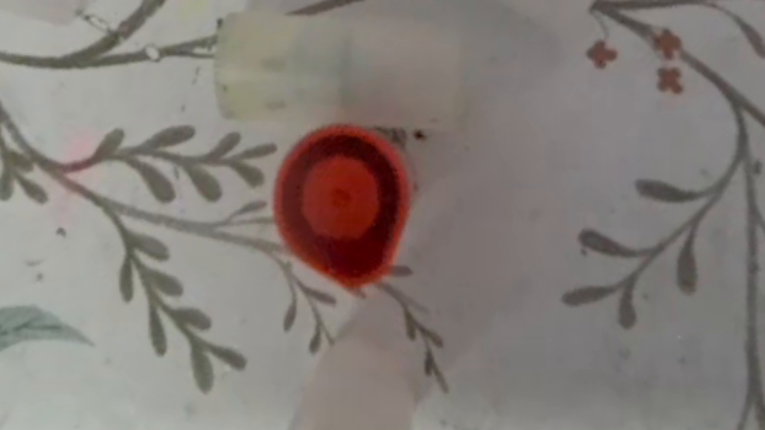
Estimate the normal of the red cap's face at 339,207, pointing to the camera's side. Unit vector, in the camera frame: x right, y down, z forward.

(-0.06, 0.11, -0.99)

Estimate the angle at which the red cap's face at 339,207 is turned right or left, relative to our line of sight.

left by 6 deg

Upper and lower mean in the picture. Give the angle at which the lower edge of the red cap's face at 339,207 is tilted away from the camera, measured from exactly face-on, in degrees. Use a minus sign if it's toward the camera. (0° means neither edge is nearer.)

6

